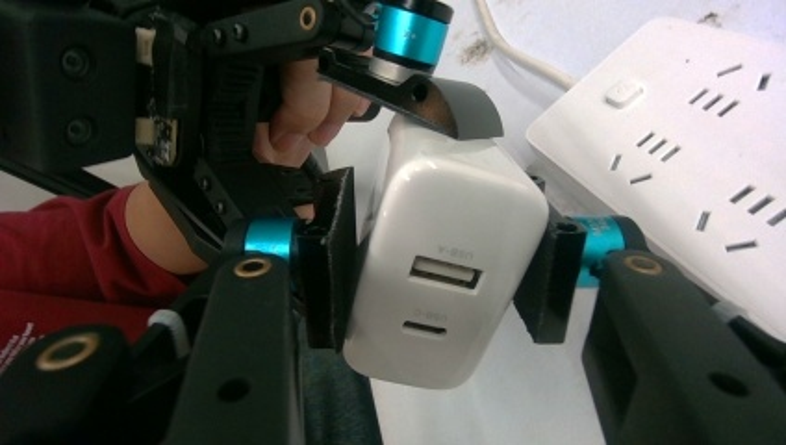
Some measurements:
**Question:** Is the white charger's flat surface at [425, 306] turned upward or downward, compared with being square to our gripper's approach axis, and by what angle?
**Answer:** 8° down

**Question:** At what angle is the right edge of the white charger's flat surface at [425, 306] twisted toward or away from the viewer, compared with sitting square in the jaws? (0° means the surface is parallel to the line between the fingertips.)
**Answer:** 5° toward

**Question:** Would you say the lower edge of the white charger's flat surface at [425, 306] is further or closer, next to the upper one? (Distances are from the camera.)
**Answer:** Further

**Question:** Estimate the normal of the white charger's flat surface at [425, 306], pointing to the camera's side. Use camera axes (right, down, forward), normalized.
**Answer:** [-0.09, 0.43, -0.90]

